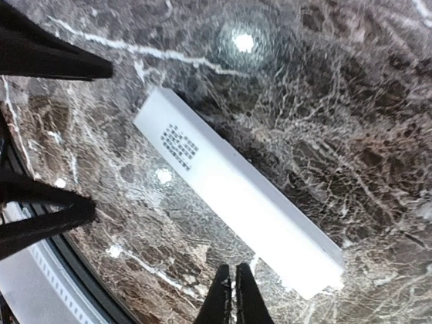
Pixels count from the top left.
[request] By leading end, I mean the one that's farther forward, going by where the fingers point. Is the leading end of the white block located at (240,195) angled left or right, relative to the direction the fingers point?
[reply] Left.
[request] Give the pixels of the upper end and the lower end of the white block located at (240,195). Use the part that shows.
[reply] (149,96) and (336,290)
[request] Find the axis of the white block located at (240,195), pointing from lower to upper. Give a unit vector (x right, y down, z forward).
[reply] x=-0.67, y=-0.71, z=0.23
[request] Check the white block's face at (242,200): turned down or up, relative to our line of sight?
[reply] Down.
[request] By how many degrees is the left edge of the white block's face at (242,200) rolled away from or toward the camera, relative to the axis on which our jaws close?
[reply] 21° away from the camera.
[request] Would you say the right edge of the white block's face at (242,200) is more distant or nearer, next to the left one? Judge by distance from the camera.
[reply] Nearer.
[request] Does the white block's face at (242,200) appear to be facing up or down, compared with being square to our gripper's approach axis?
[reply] Up.
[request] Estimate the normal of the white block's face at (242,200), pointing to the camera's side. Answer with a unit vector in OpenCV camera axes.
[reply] x=-0.43, y=0.11, z=-0.90
